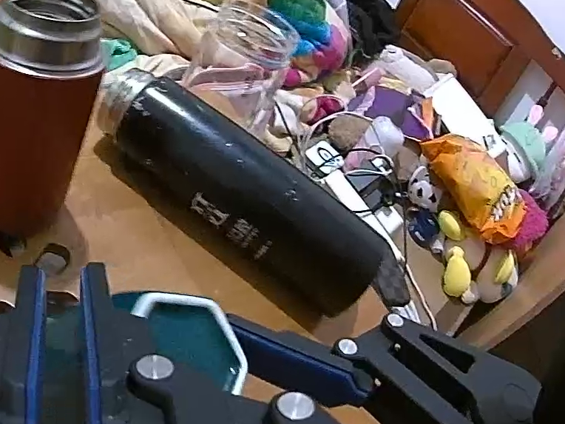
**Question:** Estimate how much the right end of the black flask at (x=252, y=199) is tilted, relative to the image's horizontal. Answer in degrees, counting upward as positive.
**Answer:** -39

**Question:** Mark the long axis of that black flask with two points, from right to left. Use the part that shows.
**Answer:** (x=369, y=297) and (x=128, y=105)

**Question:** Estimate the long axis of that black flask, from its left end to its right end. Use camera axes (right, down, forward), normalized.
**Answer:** x=0.79, y=0.61, z=0.05

